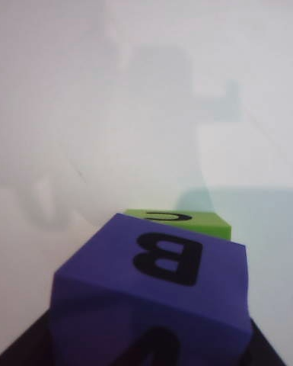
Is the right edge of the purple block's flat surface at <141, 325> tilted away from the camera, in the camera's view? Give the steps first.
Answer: Normal (right, down, forward): [-0.22, 0.13, -0.97]
Result: No.
